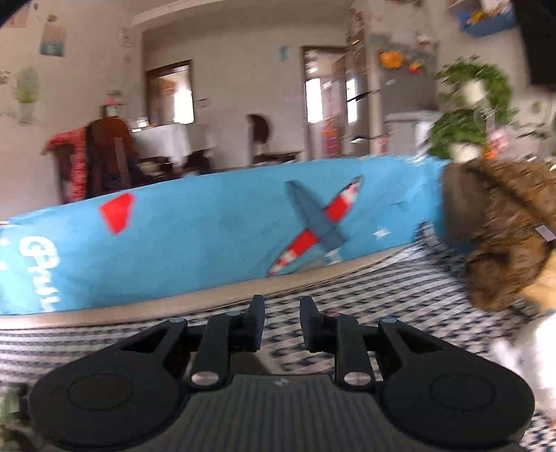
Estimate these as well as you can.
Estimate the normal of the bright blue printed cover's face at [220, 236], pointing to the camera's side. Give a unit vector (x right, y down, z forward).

x=0.22, y=0.00, z=-0.97

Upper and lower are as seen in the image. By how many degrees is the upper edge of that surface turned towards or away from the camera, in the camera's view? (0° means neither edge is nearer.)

2° towards the camera

